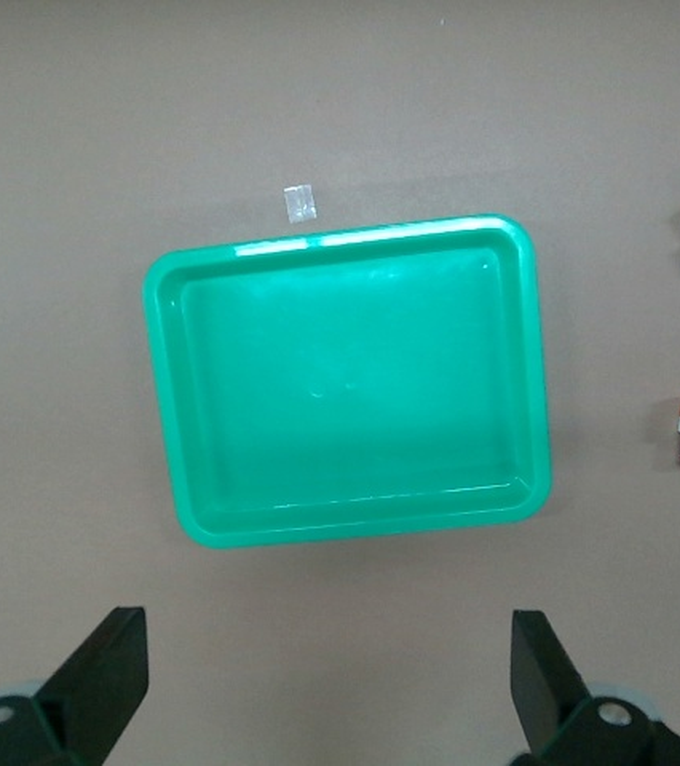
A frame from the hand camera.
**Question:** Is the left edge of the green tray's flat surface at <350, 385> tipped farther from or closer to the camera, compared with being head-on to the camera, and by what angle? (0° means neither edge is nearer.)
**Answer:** farther by 4 degrees

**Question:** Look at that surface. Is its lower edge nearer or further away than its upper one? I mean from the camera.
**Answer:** further away

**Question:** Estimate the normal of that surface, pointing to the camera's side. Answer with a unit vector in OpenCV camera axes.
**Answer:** x=-0.08, y=0.17, z=-0.98

